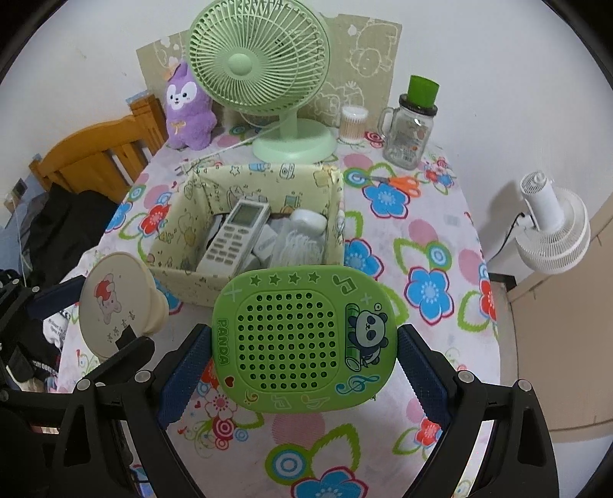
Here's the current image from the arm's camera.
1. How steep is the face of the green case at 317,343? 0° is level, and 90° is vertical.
12°
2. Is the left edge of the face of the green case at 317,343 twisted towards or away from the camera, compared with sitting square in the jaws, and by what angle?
1° away from the camera
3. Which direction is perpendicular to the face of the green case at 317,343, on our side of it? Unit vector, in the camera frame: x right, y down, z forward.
[0.00, -0.34, -0.94]
